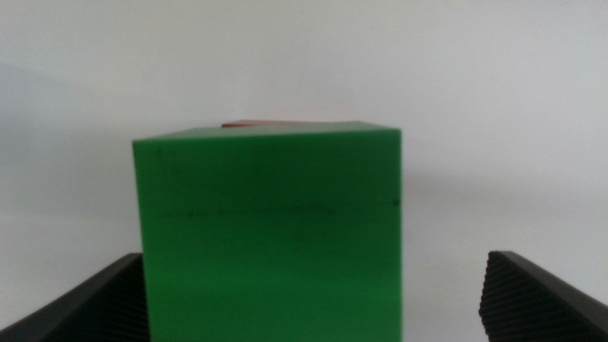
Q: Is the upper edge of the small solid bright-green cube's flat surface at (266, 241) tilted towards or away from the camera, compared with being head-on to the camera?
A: towards
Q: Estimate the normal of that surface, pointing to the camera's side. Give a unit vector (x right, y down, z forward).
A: [0.09, 0.11, -0.99]
